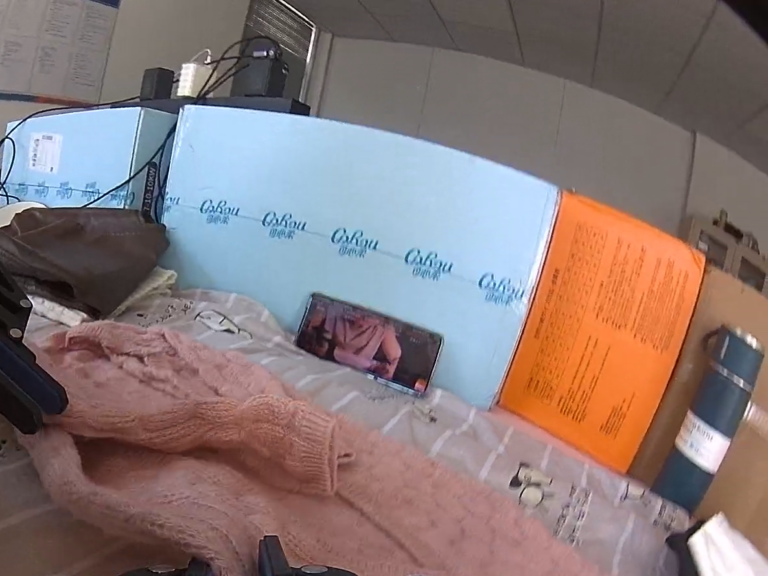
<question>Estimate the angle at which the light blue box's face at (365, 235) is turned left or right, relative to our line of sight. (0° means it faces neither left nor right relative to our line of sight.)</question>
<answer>10° left</answer>
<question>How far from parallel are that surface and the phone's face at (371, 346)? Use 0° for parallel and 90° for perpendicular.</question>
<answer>26°</answer>
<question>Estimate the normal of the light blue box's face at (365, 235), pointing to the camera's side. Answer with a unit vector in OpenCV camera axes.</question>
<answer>x=-0.14, y=0.08, z=-0.99</answer>
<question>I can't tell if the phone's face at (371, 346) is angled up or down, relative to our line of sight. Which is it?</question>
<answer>up</answer>
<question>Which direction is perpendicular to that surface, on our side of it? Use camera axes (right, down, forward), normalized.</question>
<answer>x=-0.01, y=-0.35, z=-0.94</answer>
